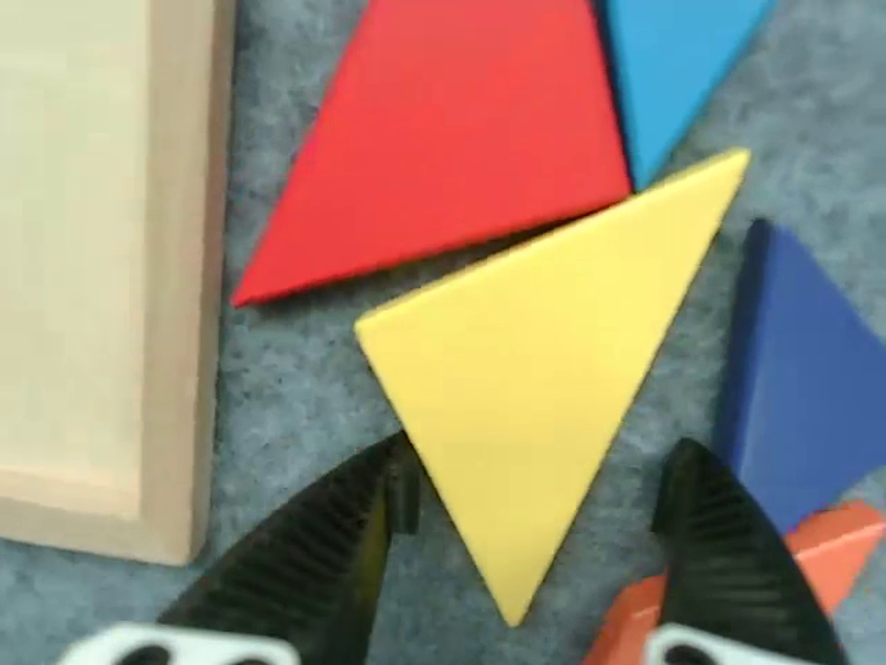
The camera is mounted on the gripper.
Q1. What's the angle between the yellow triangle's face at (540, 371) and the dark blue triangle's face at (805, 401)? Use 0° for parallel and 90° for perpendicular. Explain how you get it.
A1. Normal (right, down, forward): [-0.04, 0.29, -0.96]
Other normal: [0.10, 0.26, -0.96]
Result: 9 deg

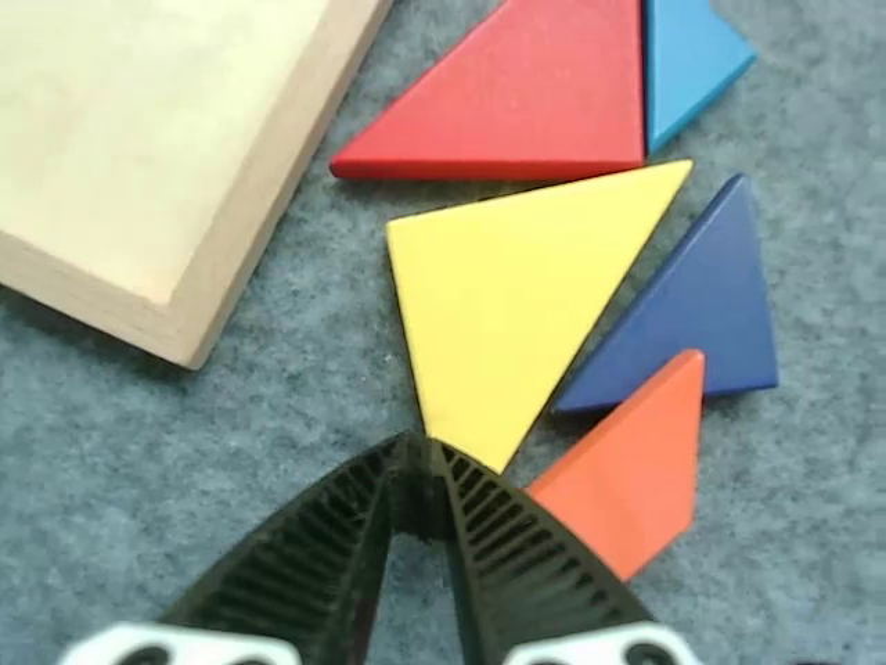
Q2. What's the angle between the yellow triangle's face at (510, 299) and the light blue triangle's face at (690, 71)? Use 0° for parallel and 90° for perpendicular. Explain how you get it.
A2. Normal (right, down, forward): [0.01, -0.10, -0.99]
Other normal: [0.02, -0.12, -0.99]
Result: 1 deg

